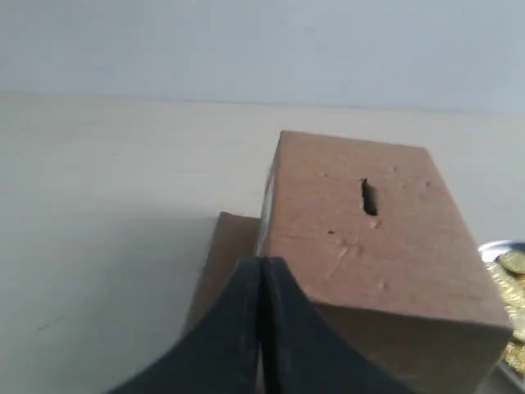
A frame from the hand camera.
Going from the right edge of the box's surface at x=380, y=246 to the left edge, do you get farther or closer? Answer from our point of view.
closer

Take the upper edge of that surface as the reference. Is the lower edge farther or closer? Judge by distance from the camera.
closer

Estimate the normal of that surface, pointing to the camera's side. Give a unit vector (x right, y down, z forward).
x=0.10, y=-0.80, z=-0.59

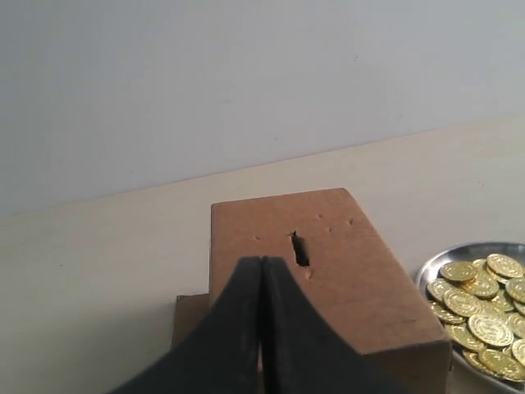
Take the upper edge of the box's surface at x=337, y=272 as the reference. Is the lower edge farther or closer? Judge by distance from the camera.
closer

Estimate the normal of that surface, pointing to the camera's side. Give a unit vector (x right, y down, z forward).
x=-0.09, y=-0.88, z=-0.47

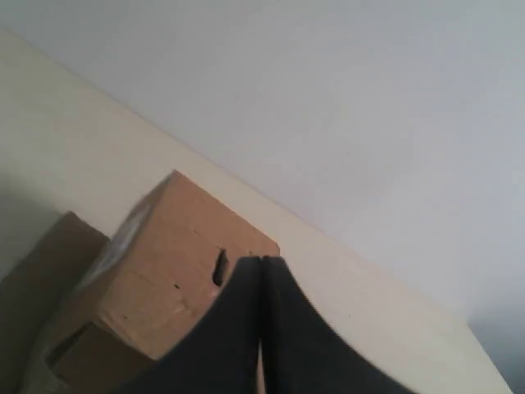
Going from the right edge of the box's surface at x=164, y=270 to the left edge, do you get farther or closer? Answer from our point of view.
closer

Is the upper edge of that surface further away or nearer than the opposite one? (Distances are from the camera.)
further away

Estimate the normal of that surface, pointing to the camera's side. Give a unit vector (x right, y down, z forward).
x=0.64, y=-0.68, z=-0.36

